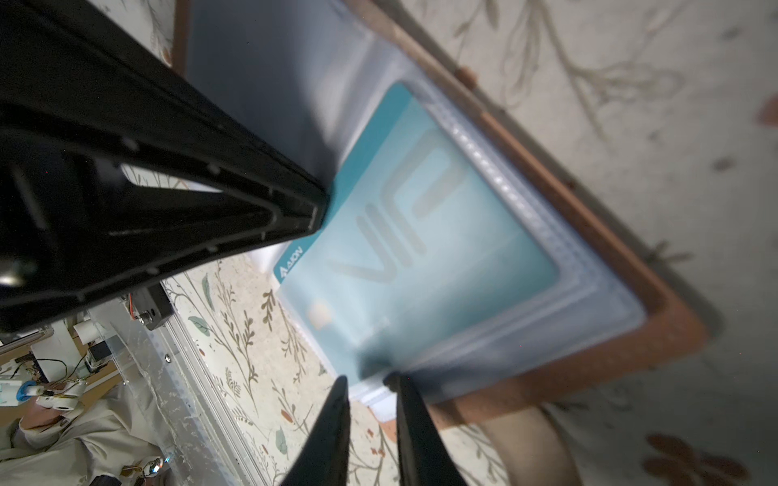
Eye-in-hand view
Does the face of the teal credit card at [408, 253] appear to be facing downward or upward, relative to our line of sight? downward
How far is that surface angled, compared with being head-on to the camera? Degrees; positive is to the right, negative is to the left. -28
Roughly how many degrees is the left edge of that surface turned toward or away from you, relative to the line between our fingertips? 31° away from me
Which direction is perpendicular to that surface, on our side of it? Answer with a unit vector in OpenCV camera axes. x=-0.49, y=0.34, z=-0.80
